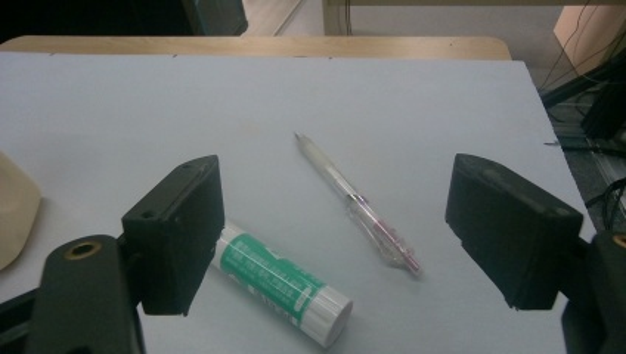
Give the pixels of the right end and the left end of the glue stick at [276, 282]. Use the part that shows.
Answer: [342, 328] and [213, 239]
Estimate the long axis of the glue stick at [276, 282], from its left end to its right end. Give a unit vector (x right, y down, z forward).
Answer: [0.81, 0.37, -0.46]
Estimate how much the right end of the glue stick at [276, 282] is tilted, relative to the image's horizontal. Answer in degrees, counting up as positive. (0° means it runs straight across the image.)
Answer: -34
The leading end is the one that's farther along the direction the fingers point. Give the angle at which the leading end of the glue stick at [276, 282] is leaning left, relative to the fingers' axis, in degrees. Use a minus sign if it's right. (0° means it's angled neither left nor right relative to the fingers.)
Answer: 56
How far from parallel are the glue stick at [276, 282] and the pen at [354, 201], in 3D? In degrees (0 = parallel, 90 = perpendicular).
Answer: 26°
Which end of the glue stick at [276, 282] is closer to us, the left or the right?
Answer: the right end
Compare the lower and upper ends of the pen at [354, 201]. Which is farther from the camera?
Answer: the upper end
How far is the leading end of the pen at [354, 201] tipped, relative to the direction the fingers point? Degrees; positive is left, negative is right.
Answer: 32
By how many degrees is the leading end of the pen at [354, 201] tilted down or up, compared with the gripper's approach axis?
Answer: up by 27°
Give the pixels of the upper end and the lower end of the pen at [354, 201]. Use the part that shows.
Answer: [296, 132] and [416, 275]
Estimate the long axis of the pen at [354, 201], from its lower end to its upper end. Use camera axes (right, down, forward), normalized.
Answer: [-0.48, -0.62, 0.62]
